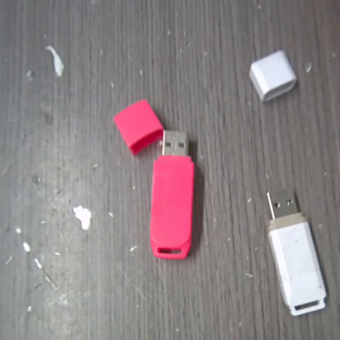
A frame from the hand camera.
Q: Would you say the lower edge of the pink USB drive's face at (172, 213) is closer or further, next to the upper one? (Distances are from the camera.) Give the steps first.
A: Normal (right, down, forward): (-0.15, -0.37, -0.92)
Result: Closer.
